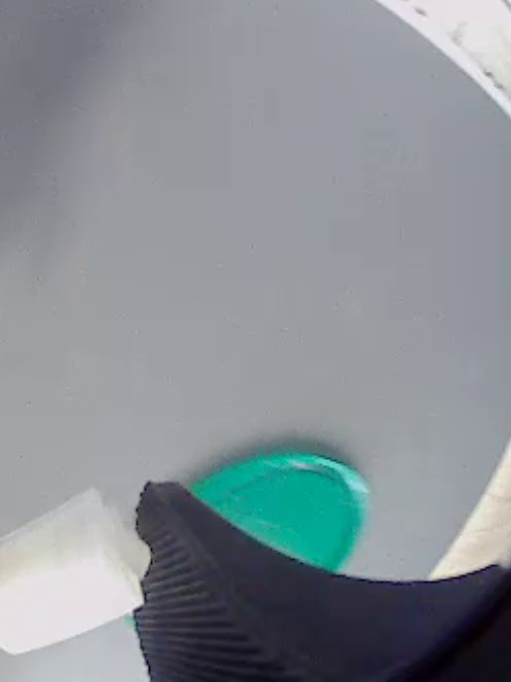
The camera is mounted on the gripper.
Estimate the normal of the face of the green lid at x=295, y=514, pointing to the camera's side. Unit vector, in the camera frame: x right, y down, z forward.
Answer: [0.34, 0.15, -0.93]
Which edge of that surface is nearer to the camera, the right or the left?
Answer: left
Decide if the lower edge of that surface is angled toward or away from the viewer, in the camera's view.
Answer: away
